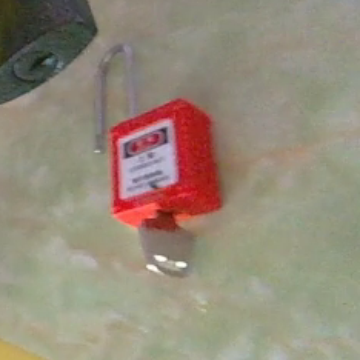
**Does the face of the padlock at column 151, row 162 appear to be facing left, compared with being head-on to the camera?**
Yes

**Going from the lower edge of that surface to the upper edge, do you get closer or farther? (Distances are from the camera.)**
Farther

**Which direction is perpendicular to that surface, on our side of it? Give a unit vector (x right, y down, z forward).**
[-0.56, -0.34, -0.76]

